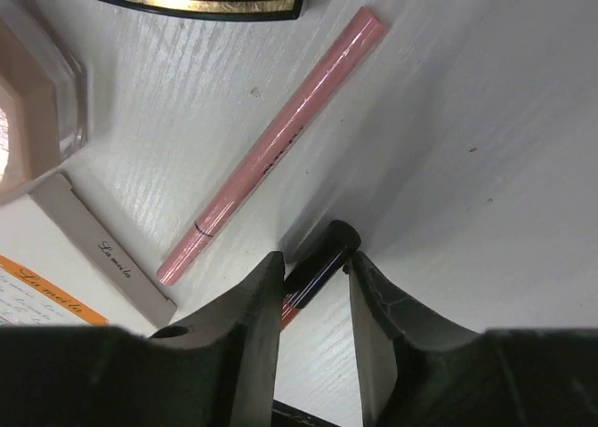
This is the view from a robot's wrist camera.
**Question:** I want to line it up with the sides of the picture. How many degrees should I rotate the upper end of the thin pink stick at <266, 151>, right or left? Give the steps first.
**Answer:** Ends: upper <375, 15>; lower <162, 283>
Result: turn it 39 degrees left

